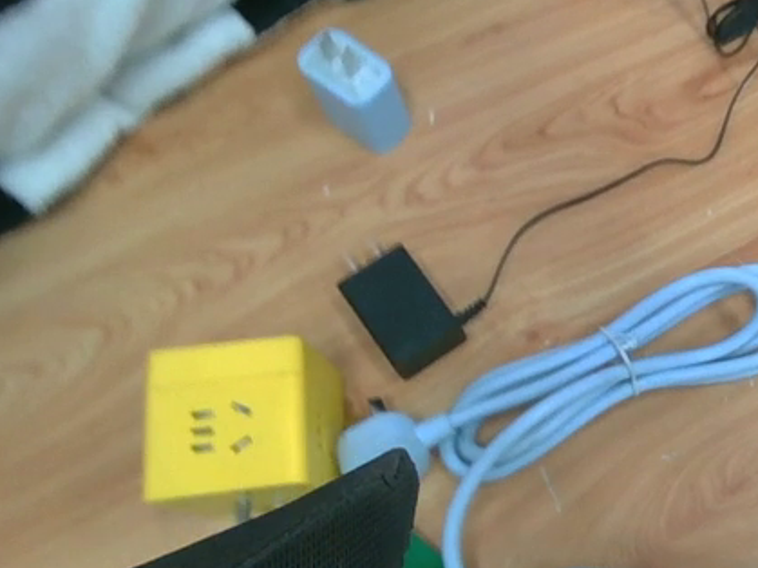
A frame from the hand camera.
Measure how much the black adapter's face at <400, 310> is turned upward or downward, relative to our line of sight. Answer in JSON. {"direction": "up", "degrees": 21}
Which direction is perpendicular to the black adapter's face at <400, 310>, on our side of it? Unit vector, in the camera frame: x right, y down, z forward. (-0.24, -0.38, -0.89)
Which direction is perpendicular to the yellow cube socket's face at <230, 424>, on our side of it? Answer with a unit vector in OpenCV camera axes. (-0.24, -0.37, -0.90)
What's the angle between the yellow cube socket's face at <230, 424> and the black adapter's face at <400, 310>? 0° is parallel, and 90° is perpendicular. 1°.
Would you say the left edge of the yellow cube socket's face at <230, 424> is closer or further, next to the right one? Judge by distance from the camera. Further.
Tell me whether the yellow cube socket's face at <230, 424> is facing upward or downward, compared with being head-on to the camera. Up.
